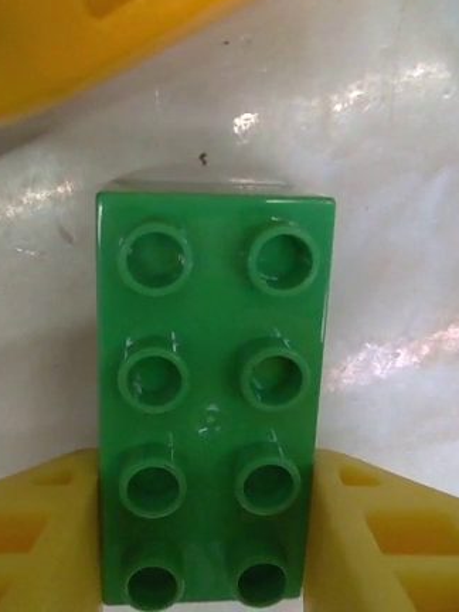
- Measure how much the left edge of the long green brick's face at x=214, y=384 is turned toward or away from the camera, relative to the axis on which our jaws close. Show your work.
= Normal (right, down, forward): [0.14, 0.26, -0.96]
Line between the fingertips: [1.00, 0.00, 0.05]
Result: toward the camera by 5°
